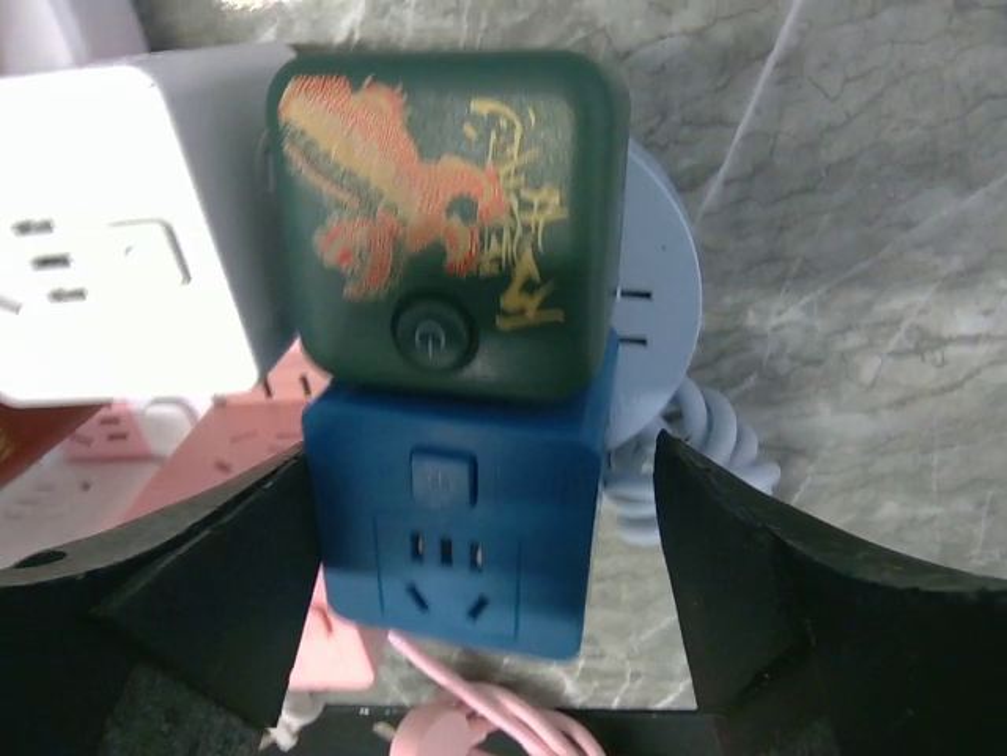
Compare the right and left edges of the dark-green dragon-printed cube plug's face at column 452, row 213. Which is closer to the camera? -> Right
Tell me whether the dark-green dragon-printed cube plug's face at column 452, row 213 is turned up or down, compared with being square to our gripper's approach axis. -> Up
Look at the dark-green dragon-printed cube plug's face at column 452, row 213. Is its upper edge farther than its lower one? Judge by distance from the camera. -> No
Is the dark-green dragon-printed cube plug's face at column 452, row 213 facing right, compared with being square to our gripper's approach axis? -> No
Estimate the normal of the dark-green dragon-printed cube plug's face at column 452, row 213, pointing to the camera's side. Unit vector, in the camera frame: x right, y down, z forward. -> x=-0.19, y=0.42, z=-0.89
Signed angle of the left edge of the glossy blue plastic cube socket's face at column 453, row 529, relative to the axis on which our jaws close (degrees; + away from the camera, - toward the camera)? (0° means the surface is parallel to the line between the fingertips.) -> 10
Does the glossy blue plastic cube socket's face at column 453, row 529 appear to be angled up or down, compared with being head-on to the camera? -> Down
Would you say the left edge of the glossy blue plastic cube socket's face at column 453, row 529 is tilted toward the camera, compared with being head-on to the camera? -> No
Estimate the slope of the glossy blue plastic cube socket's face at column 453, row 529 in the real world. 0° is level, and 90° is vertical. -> 8 degrees
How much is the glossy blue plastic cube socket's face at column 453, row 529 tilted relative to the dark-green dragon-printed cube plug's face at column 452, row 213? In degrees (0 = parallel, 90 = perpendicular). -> 1 degree
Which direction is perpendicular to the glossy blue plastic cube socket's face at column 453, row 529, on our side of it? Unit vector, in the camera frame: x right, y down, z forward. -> x=-0.20, y=0.42, z=-0.89
